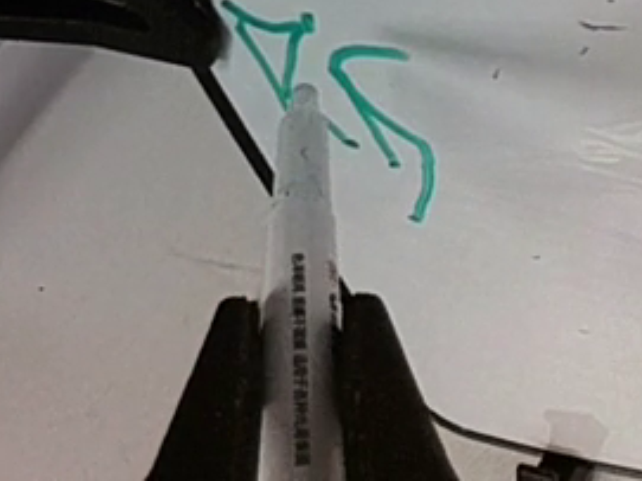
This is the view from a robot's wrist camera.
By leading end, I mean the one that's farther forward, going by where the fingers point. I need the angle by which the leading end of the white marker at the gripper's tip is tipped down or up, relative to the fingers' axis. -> 7 degrees down
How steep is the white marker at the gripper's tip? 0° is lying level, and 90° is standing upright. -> 21 degrees
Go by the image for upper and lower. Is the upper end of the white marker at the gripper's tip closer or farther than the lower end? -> farther
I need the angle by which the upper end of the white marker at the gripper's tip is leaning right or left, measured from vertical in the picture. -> 1 degree right
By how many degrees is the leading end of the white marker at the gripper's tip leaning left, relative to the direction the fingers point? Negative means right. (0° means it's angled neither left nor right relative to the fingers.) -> -1
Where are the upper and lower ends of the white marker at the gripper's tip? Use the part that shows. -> x=306, y=86 and x=296, y=480
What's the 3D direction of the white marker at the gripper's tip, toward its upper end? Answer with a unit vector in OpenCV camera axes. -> [0.00, -0.67, 0.74]
